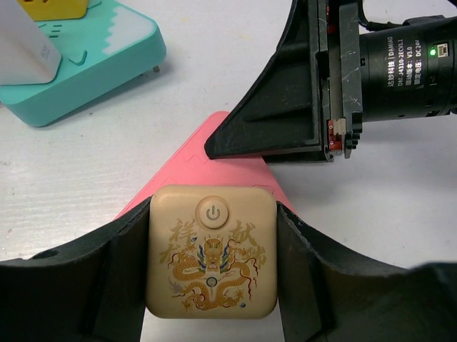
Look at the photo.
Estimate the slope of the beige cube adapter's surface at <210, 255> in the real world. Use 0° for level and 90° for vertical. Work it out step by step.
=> Normal (right, down, forward): (0.00, -0.19, -0.98)
Up: (0.14, -0.39, -0.91)
Result: 15 deg
